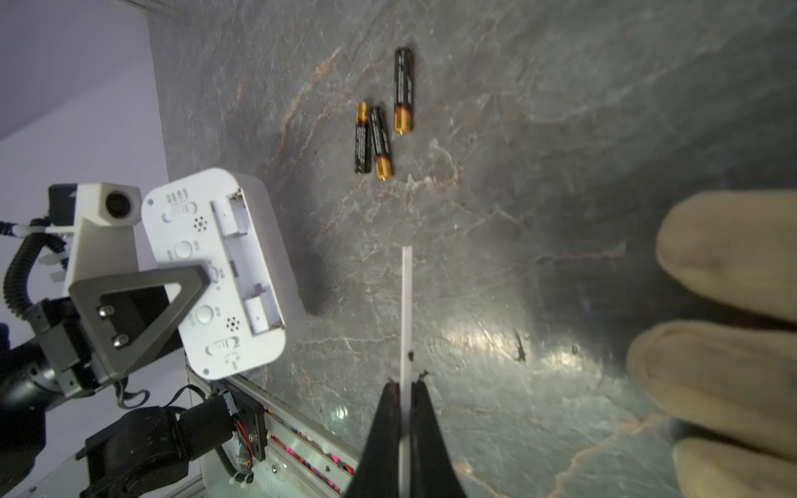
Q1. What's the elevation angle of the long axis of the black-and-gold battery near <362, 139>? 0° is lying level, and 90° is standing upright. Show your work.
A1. Ends: upper <362, 102>; lower <362, 173>
Axis, lower to upper (right, down, forward): x=0.02, y=-0.99, z=-0.17
Up: x=-0.65, y=0.12, z=-0.75
Result: 0°

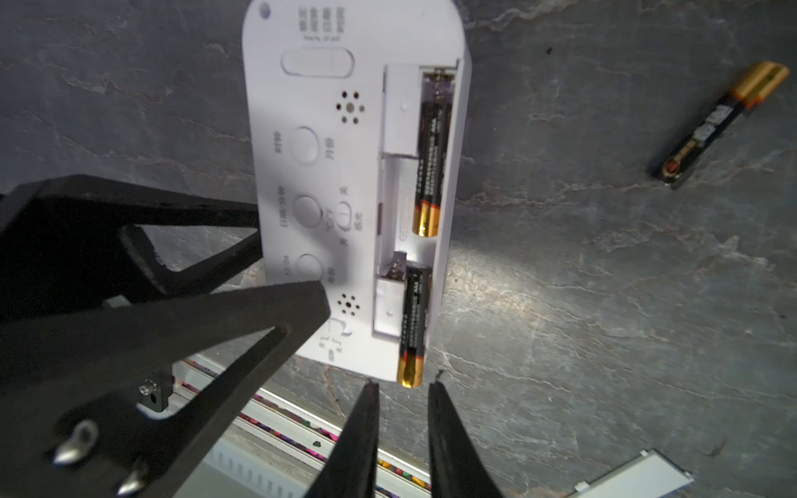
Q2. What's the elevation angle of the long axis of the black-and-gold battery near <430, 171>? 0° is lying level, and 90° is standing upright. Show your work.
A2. Ends: lower <424, 236>; upper <437, 99>
Axis, upper to lower (right, down, forward): x=-0.06, y=0.94, z=0.33
Up: x=-0.25, y=0.34, z=-0.90
Result: 2°

